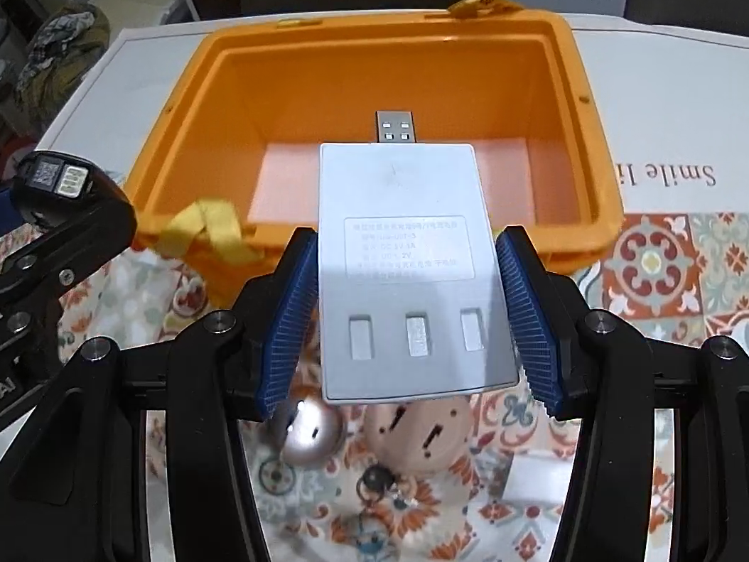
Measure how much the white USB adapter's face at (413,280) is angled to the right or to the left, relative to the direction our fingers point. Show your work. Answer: Normal (right, down, forward): (-0.04, -0.18, -0.98)
Fingers: (0.07, -0.57, 0.82)
Result: 3° to the right.
